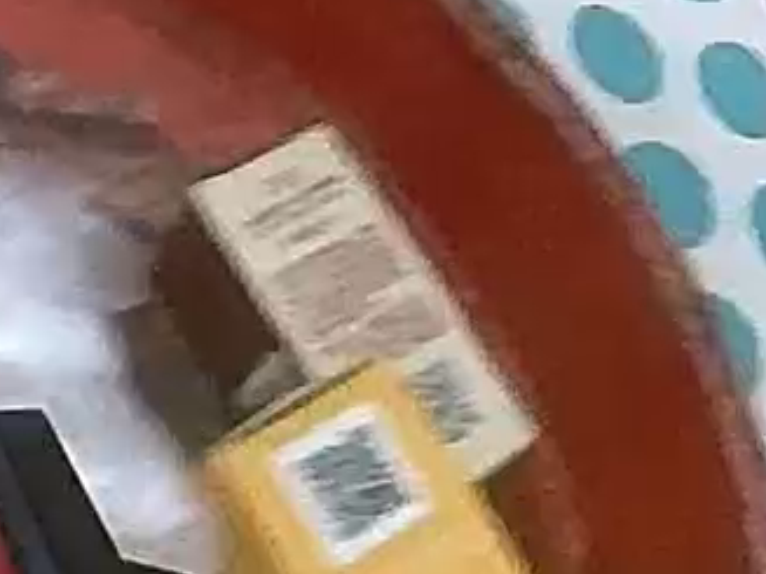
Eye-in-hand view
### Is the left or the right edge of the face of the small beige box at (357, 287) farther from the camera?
right

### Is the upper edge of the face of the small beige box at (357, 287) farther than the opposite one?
yes

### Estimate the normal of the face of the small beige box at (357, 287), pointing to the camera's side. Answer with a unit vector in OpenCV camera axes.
(0.39, -0.42, -0.82)

